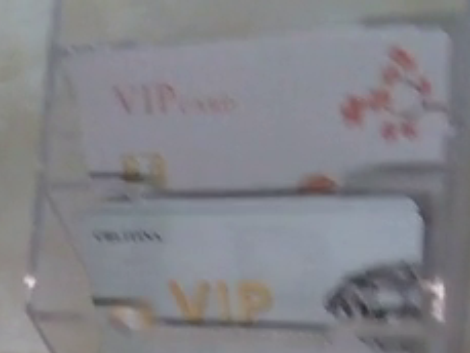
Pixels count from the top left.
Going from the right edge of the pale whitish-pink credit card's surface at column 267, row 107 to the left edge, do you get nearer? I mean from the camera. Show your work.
Normal (right, down, forward): (-0.30, 0.22, -0.93)
Result: No.

